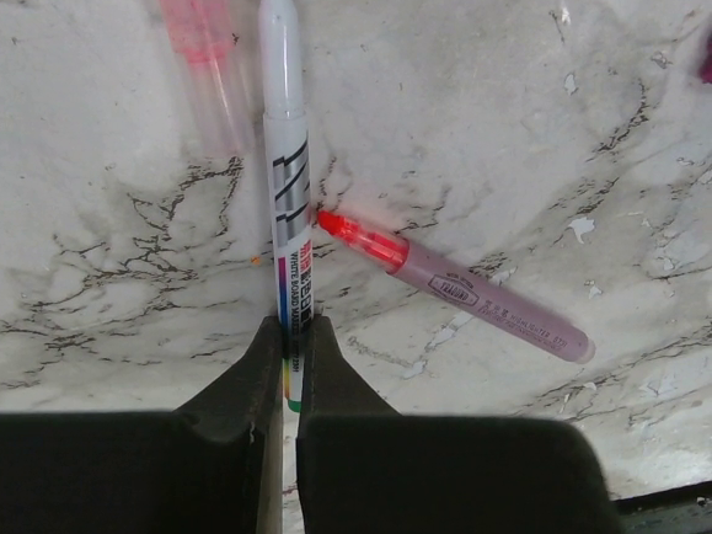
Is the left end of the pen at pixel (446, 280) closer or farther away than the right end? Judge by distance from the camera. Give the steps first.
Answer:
Ends: left (317, 214); right (592, 356)
Axis, right to left (right, down, forward): x=-0.83, y=-0.40, z=-0.39
Result: closer
